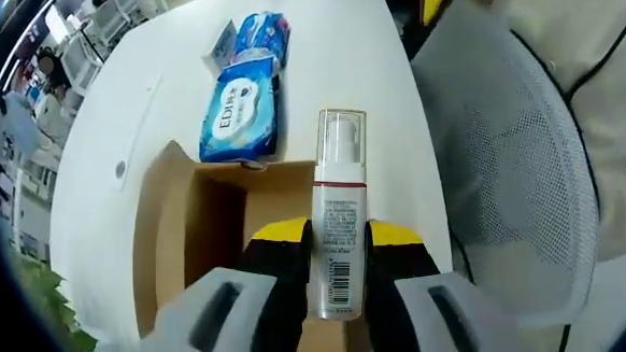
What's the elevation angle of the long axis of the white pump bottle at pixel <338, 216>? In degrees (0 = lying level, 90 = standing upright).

9 degrees

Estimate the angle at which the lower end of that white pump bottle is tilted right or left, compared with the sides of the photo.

left by 2 degrees

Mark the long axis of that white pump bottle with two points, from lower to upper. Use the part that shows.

<335, 320> and <341, 109>

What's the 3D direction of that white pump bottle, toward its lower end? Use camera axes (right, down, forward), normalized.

x=-0.06, y=0.99, z=-0.16

